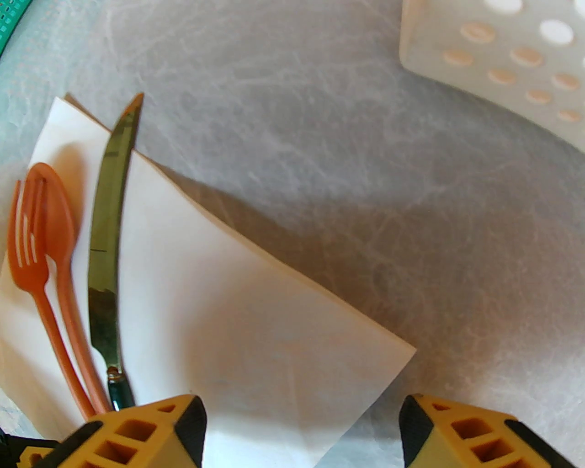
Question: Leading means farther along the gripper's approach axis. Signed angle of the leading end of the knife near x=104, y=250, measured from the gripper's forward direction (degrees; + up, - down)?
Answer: 66

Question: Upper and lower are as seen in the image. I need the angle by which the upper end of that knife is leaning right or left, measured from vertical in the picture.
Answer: right by 3°

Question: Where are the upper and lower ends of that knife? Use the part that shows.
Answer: x=131, y=92 and x=116, y=410

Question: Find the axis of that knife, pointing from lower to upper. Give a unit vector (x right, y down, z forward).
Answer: [0.10, -0.99, 0.00]

